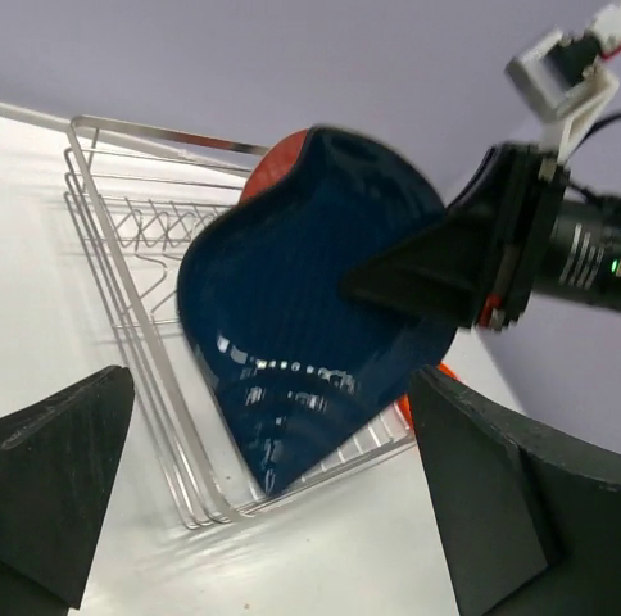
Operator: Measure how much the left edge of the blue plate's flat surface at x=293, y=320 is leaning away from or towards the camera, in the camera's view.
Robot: 2° away
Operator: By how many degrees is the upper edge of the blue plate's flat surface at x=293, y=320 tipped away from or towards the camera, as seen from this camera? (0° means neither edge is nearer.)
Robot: 4° towards
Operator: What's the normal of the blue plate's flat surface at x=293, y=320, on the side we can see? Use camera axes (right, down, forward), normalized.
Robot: [-0.01, 0.05, -1.00]
